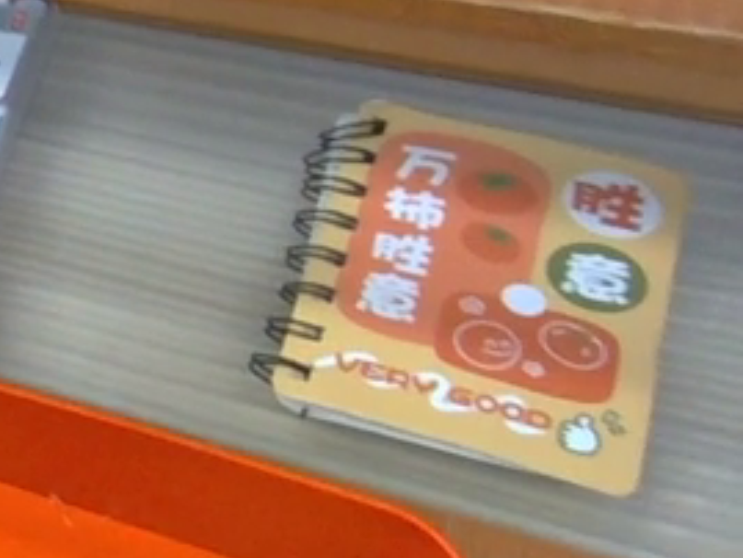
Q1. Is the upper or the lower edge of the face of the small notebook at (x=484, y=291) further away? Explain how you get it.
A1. Normal (right, down, forward): x=0.29, y=-0.57, z=-0.77
Result: the upper edge

